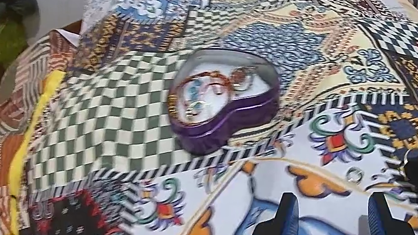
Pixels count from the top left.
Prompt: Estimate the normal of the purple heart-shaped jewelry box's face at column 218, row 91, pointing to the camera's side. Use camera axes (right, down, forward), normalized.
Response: x=-0.22, y=-0.57, z=-0.79

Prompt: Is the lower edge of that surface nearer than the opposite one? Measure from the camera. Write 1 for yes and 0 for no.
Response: 1

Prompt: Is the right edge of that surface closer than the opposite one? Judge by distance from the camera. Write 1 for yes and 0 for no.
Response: 1

